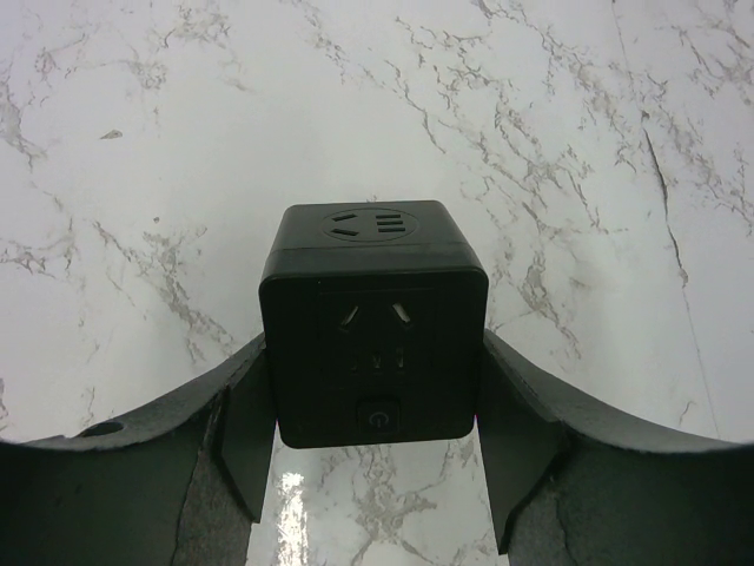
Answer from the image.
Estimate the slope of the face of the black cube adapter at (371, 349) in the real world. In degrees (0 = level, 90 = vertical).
43 degrees

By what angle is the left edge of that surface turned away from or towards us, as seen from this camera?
3 degrees towards

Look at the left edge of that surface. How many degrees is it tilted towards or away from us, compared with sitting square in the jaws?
4 degrees towards

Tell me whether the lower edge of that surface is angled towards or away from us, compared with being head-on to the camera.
away

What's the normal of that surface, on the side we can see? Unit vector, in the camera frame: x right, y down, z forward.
(0.06, 0.42, -0.91)

